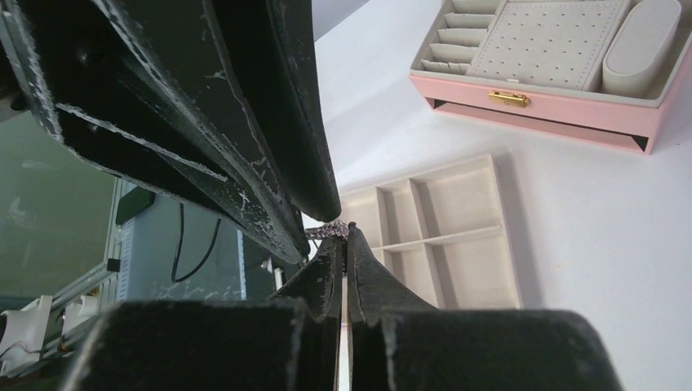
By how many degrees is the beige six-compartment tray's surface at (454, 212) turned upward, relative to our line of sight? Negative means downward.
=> 18
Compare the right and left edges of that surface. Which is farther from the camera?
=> The left edge
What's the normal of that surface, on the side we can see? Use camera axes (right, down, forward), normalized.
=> x=-0.53, y=-0.33, z=-0.78
